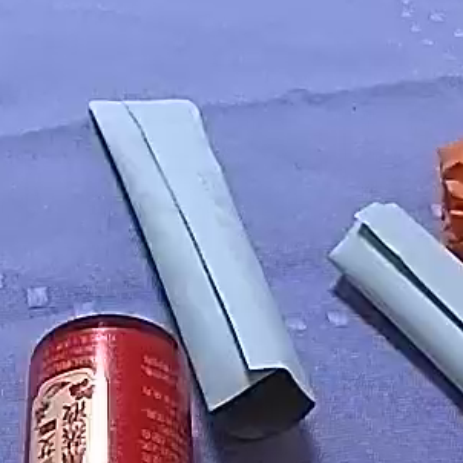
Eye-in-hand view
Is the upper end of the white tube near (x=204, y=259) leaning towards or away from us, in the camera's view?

away

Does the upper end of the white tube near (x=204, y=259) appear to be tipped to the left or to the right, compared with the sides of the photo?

left

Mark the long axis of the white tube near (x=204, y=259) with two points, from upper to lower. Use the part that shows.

(x=131, y=85) and (x=273, y=434)

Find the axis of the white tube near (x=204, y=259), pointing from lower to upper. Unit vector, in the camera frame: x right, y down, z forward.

[-0.27, -0.59, 0.76]

